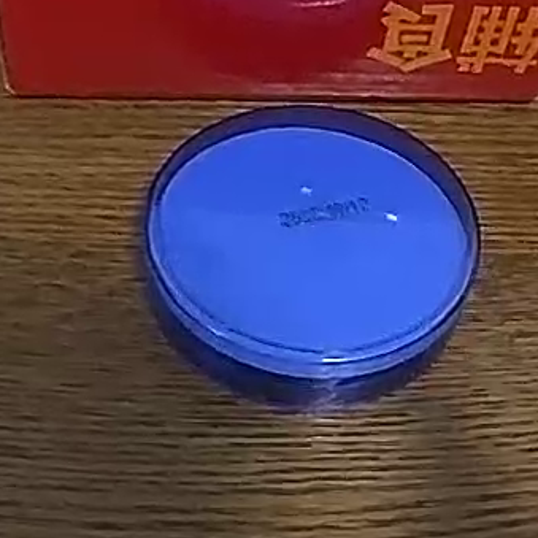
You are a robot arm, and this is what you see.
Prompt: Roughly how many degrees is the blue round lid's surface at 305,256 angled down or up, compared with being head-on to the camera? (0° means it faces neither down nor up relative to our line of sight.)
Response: Up by 38°.

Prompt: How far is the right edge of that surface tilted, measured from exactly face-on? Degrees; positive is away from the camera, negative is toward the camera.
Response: 8

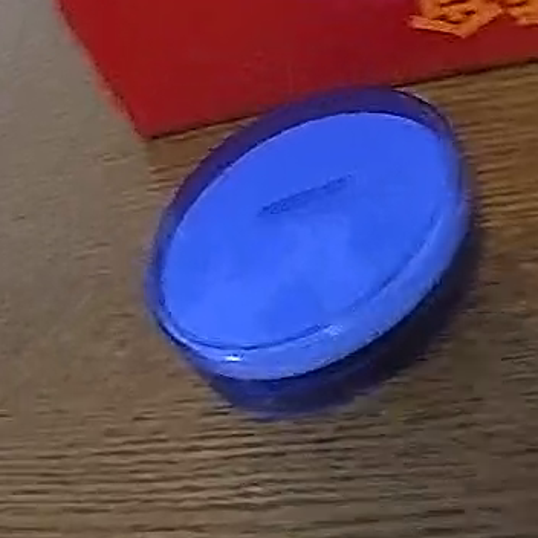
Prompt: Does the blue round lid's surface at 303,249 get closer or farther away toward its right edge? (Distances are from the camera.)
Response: Closer.

